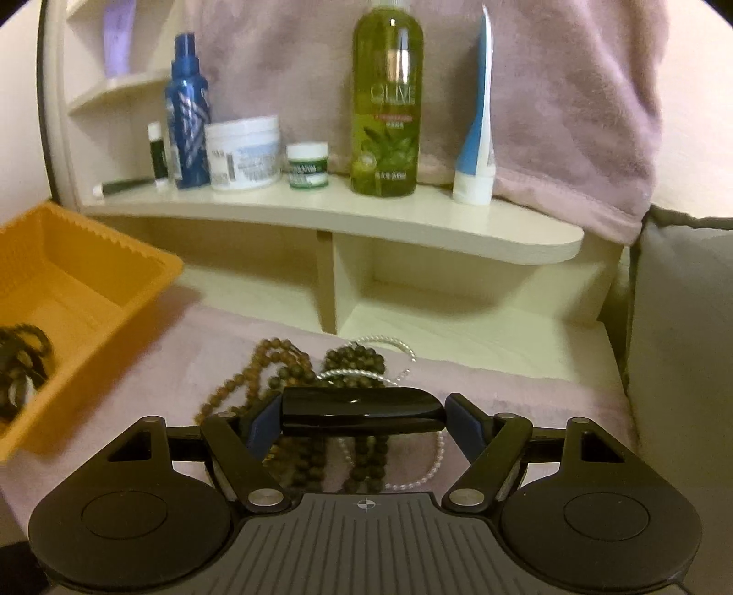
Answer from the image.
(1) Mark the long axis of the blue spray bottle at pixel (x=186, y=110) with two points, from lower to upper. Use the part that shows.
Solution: (x=192, y=188) and (x=186, y=32)
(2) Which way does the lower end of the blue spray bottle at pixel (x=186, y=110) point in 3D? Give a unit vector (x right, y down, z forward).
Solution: x=0.00, y=0.90, z=0.45
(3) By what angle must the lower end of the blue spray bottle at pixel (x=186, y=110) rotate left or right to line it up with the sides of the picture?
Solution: Turn it 2 deg left
